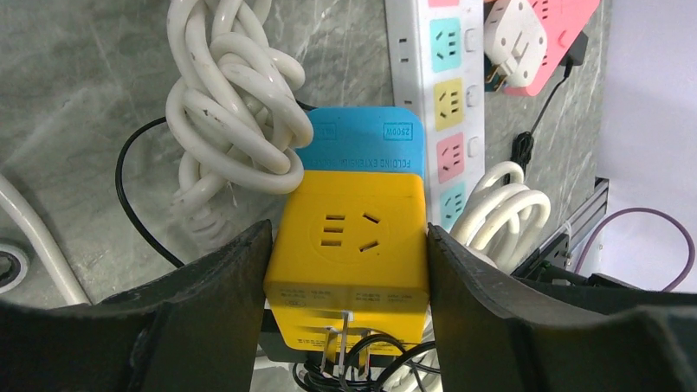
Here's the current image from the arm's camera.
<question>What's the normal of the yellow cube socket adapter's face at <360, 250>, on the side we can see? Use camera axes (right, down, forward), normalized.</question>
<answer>[-0.03, -0.66, -0.75]</answer>
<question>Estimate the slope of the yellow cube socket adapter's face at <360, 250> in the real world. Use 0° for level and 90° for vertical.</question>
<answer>67 degrees</answer>
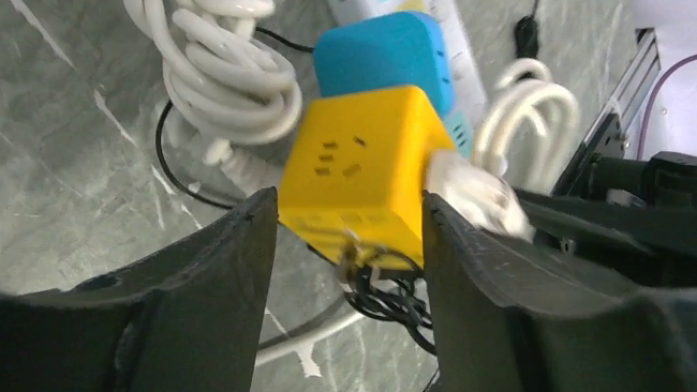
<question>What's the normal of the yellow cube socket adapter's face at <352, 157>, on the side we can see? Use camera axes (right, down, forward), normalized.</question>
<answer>[-0.38, -0.44, -0.81]</answer>
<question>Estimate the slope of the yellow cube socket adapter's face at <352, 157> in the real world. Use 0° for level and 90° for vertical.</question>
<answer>73 degrees</answer>
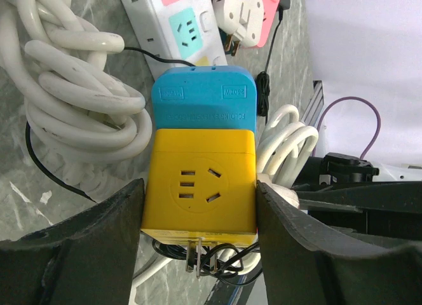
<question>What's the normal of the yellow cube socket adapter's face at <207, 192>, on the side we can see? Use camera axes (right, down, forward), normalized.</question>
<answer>[-0.01, -0.40, -0.92]</answer>
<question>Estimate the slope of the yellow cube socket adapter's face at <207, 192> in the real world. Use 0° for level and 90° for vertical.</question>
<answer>62 degrees</answer>
